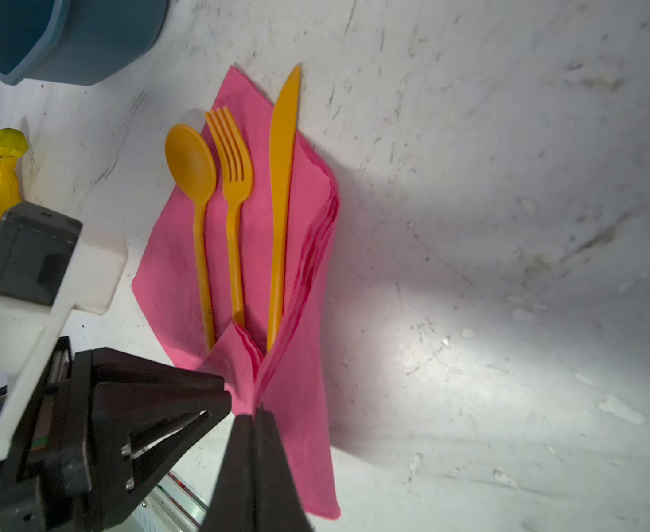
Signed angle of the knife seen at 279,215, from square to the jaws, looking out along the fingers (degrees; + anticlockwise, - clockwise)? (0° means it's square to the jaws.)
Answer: -1
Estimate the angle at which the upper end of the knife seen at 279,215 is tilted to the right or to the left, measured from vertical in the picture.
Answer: 2° right
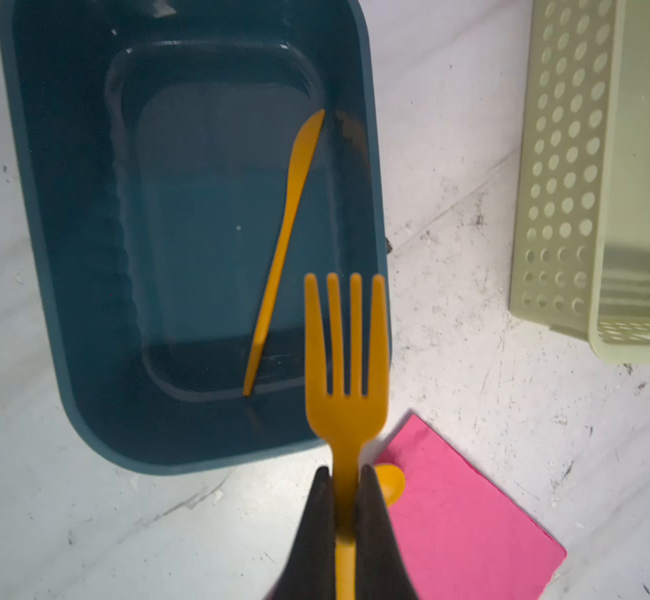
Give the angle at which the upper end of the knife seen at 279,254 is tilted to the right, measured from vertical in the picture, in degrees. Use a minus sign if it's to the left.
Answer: 13
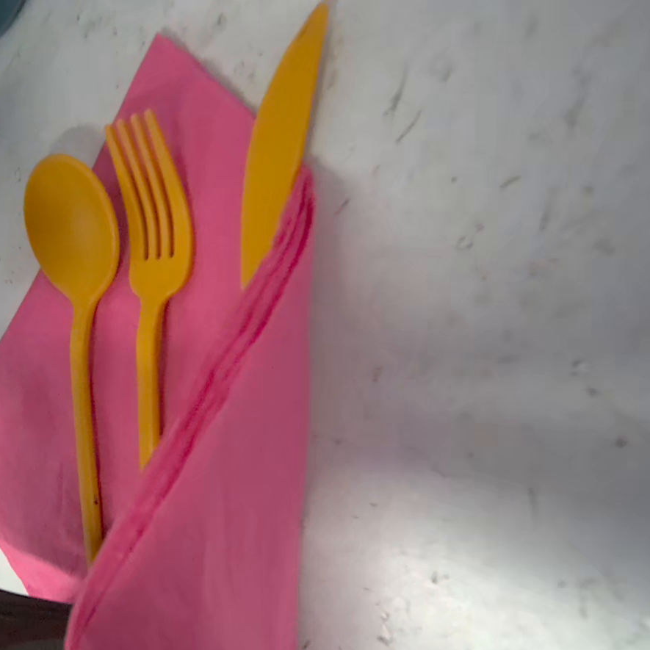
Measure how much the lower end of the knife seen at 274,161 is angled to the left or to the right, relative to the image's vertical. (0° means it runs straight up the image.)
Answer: 14° left
